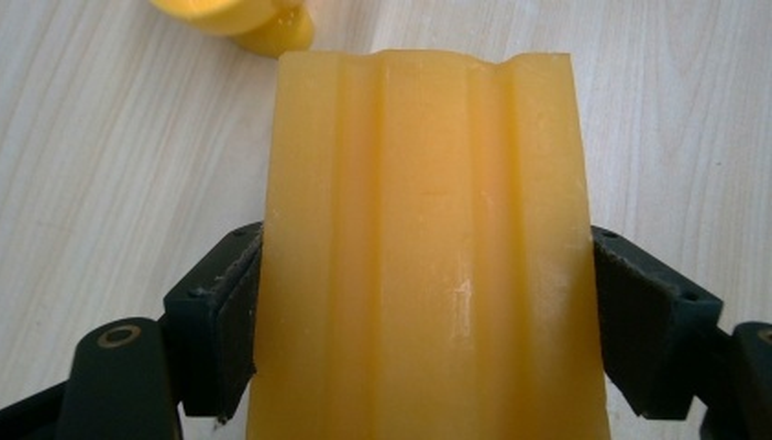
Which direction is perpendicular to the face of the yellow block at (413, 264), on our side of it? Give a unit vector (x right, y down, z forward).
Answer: x=-0.01, y=-0.19, z=-0.98
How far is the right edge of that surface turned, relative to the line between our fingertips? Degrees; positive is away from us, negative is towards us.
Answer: -1
